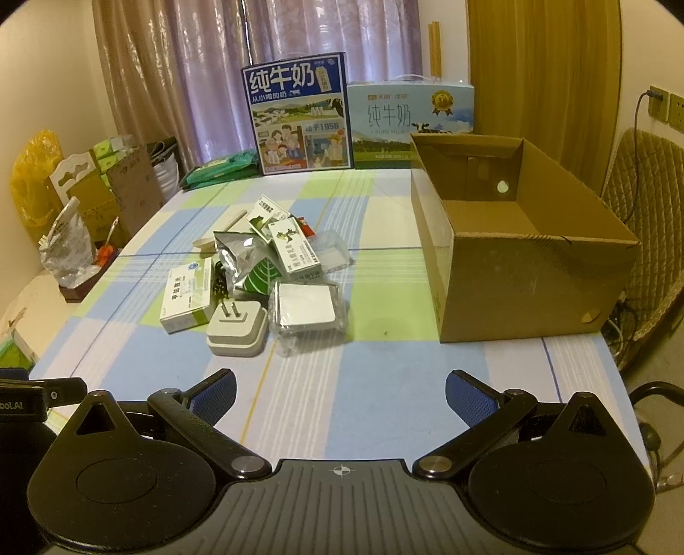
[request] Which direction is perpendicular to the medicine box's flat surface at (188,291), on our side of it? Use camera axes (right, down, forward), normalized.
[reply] (-0.09, -0.79, -0.61)
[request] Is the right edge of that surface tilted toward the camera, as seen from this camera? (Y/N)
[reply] Y
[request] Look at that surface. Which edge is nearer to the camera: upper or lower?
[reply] The lower edge
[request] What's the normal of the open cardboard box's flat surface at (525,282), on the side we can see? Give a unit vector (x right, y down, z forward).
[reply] (-0.09, 0.63, -0.77)
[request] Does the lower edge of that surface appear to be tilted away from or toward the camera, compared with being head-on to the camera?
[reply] Away from the camera
